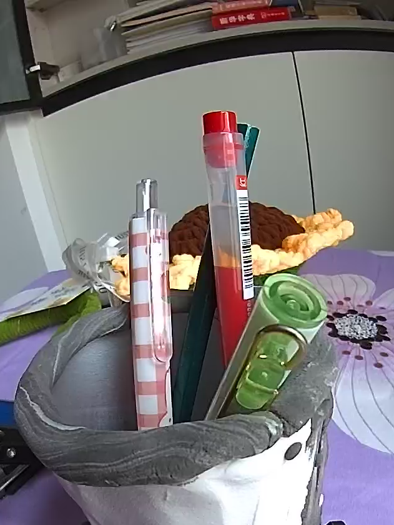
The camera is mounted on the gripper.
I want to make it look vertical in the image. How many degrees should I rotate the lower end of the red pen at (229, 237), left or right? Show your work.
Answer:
Ends: lower (235, 365); upper (222, 110)
Result: Turn it left by 3 degrees
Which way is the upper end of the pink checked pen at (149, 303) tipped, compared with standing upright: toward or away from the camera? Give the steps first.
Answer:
Ends: upper (148, 179); lower (155, 428)
Axis, lower to upper (right, down, forward): x=-0.02, y=-0.98, z=0.17
Up: x=-0.18, y=-0.94, z=-0.29
Result: Away
